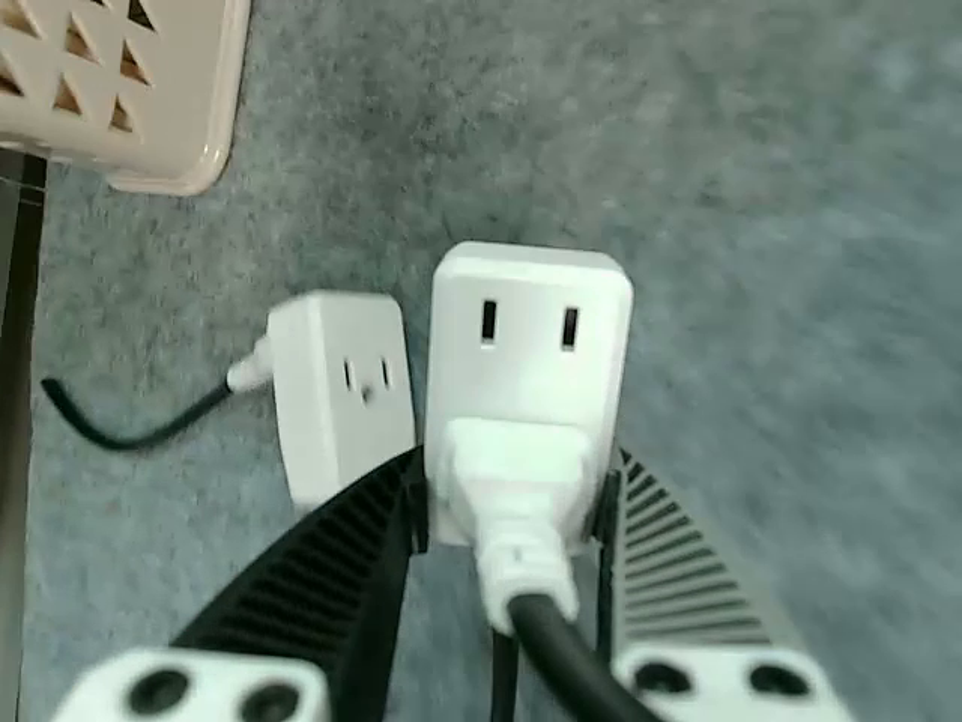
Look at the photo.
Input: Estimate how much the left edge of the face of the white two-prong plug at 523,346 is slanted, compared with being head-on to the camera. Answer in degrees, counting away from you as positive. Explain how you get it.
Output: Normal (right, down, forward): x=-0.14, y=0.33, z=-0.93
Result: 5
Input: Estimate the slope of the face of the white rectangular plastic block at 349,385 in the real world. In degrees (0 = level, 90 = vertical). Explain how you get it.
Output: Normal (right, down, forward): x=0.79, y=-0.09, z=-0.61
Up: x=-0.50, y=-0.06, z=-0.86
Result: 82 deg
